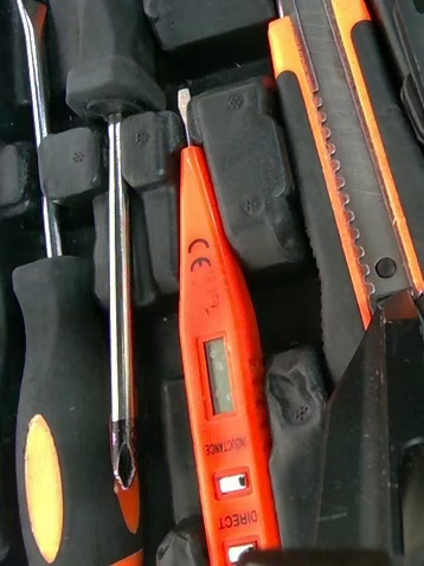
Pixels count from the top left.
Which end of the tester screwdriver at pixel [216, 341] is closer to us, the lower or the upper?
Lower.
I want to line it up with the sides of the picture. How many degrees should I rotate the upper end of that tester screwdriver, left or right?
Turn it right by 8 degrees.
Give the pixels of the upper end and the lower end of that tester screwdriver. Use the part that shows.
[188, 134] and [248, 558]
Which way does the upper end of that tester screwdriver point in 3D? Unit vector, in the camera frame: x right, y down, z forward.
x=-0.12, y=-0.95, z=0.30
